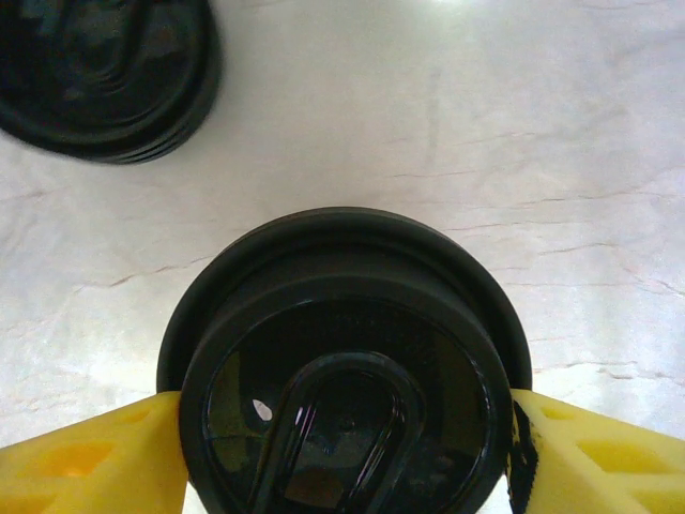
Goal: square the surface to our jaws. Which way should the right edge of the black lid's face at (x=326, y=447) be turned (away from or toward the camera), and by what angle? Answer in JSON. {"turn": "toward", "degrees": 3}
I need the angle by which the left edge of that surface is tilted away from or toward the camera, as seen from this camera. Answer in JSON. {"direction": "toward", "degrees": 2}
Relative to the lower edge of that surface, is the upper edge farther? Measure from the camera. nope
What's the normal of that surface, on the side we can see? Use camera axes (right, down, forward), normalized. (0.06, 0.21, -0.98)
